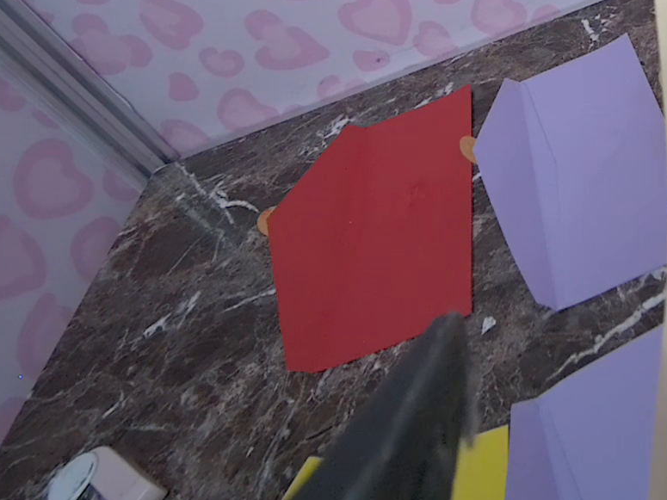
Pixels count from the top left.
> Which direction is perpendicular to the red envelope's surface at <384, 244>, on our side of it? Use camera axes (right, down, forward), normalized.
(-0.53, -0.55, -0.64)
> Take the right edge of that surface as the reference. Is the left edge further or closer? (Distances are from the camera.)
Further
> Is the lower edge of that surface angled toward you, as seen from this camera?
Yes
